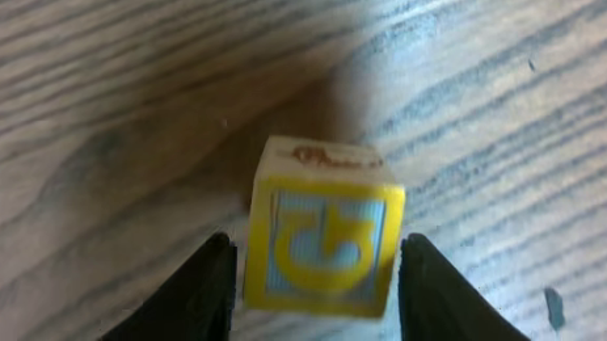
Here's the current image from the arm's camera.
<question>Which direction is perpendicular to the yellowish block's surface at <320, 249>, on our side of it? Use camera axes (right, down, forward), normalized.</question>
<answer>(0.01, 0.25, -0.97)</answer>
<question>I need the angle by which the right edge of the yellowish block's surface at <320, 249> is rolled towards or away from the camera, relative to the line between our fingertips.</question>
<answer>2° away from the camera</answer>
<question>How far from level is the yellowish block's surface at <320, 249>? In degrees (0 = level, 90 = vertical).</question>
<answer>3°</answer>
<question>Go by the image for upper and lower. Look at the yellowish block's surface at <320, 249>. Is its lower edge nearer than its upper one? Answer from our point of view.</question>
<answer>No</answer>
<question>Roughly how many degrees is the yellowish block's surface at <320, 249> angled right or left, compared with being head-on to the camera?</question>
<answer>3° right</answer>
